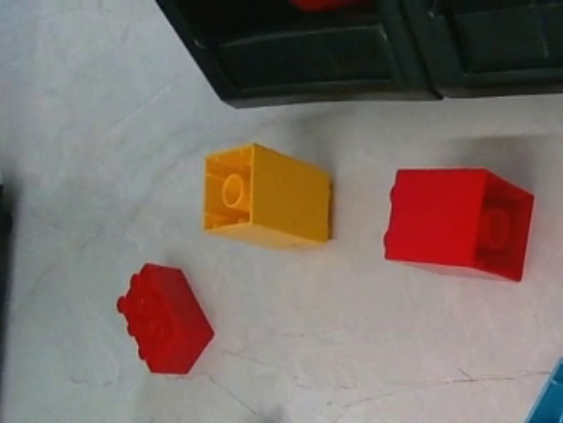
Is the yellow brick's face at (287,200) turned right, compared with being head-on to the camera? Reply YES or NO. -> YES
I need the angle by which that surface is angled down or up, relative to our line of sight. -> 9° up.
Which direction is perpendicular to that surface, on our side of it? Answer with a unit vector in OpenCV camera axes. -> [0.65, -0.11, -0.75]
